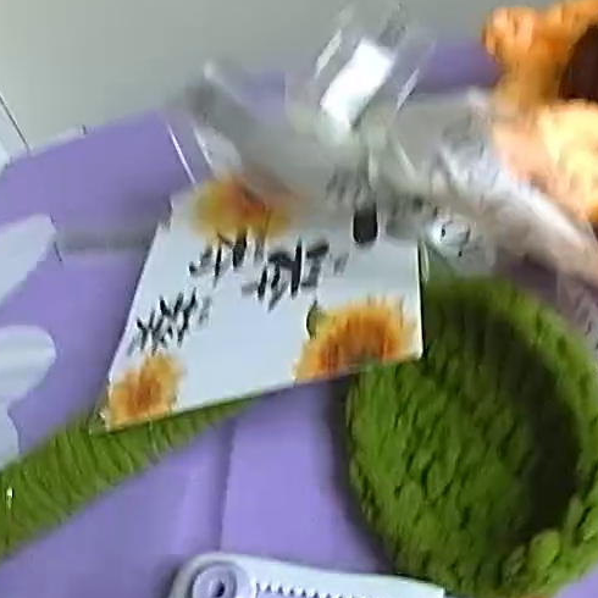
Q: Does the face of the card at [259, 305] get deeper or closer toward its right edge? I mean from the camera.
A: Closer.
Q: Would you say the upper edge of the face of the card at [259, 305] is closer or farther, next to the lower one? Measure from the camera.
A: Farther.
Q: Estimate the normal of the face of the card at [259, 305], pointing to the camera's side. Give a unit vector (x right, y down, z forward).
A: x=-0.39, y=-0.71, z=-0.59
